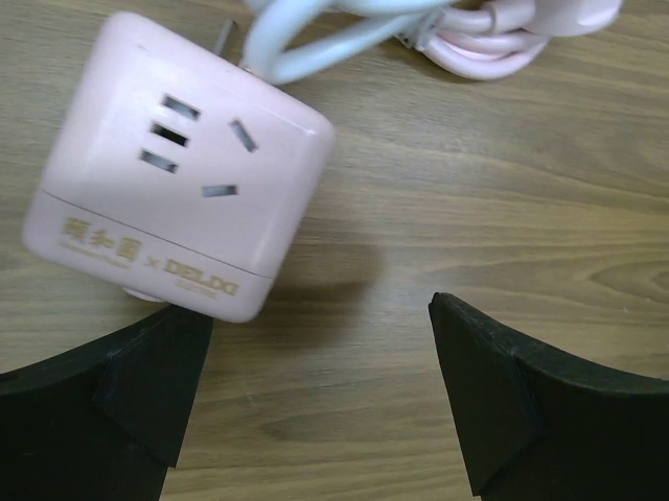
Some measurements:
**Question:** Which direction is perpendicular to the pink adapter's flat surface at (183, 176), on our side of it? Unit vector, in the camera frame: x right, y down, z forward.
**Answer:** x=0.21, y=0.22, z=-0.95

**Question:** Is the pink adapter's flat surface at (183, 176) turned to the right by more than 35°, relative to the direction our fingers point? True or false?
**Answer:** False.

